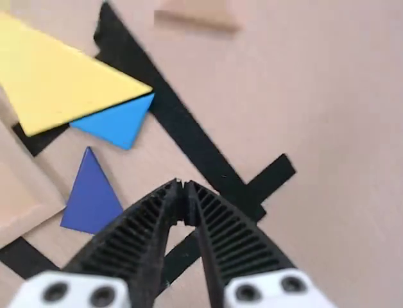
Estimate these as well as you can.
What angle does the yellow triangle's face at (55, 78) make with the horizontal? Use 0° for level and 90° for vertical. 1 deg
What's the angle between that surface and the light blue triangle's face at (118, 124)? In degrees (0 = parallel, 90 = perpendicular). 1 deg
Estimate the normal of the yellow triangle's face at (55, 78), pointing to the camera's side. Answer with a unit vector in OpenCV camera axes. [0.21, 0.20, -0.96]
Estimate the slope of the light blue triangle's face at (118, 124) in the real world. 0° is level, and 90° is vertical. 1 deg
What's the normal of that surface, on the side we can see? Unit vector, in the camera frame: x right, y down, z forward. [0.21, 0.22, -0.95]
